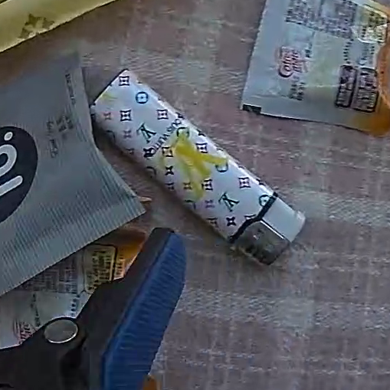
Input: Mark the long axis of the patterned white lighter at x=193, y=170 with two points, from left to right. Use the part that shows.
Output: x=106, y=84 and x=286, y=252
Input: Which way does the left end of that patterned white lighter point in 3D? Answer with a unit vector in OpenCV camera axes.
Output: [-0.74, -0.67, 0.01]
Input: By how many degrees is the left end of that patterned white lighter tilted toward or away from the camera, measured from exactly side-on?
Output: away by 3°
